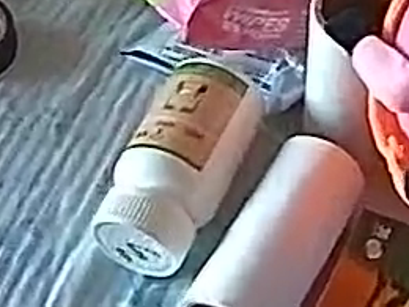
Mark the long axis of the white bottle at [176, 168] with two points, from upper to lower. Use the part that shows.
[227, 70] and [124, 266]
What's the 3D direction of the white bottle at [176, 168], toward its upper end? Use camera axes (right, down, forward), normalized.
[0.42, -0.81, 0.42]
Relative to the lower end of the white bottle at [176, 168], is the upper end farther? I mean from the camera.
yes
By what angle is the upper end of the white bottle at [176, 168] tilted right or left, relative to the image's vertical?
28 deg right
